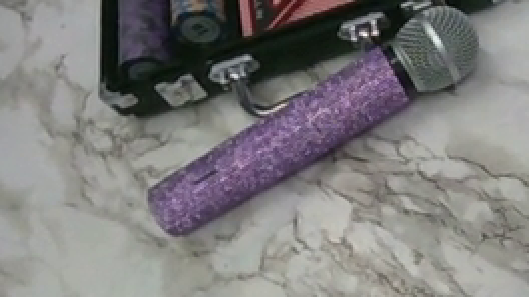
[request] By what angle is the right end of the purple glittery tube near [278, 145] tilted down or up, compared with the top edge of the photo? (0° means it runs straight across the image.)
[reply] 31° up
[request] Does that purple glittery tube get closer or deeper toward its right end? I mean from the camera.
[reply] closer
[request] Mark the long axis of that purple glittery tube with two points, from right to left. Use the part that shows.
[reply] [397, 73] and [156, 220]
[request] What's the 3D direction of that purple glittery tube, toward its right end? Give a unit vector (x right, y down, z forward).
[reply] x=0.83, y=-0.52, z=-0.18
